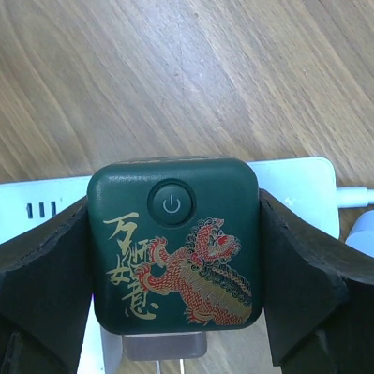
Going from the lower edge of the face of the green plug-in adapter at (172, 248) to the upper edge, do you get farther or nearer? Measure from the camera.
nearer
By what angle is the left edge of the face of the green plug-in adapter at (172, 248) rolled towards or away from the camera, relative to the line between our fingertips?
2° towards
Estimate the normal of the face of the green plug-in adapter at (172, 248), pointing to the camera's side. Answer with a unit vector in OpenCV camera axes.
[0.01, 0.10, -0.99]
